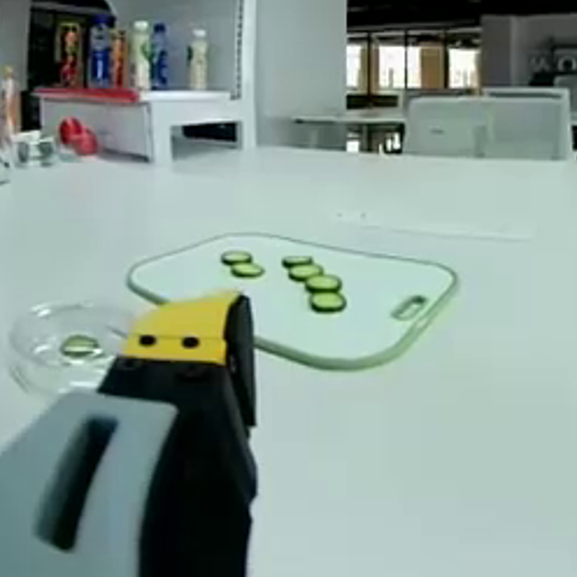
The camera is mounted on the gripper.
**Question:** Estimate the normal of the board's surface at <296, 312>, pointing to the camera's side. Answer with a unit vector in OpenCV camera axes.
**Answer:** (-0.08, -0.92, -0.39)

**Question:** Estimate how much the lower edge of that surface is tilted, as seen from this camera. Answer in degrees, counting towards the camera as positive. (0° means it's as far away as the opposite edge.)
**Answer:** 64

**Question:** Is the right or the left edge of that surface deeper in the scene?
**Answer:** the left edge

